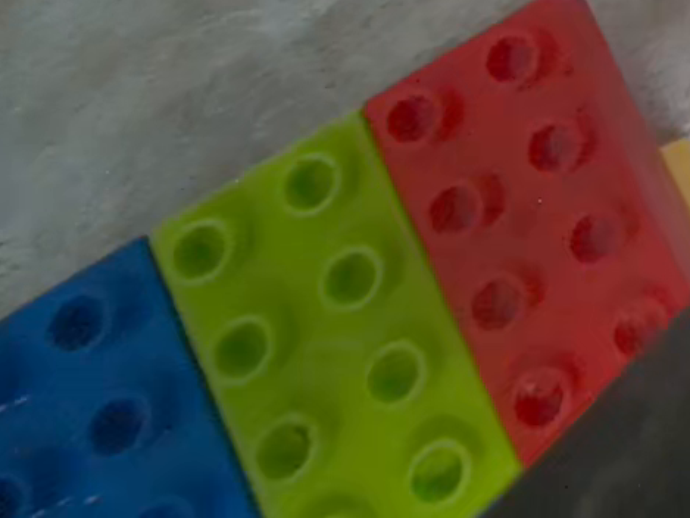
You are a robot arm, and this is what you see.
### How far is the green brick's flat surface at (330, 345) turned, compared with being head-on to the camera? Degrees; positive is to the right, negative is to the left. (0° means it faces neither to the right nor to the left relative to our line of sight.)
-27

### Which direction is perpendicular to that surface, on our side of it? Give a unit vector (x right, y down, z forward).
(-0.45, 0.10, -0.89)

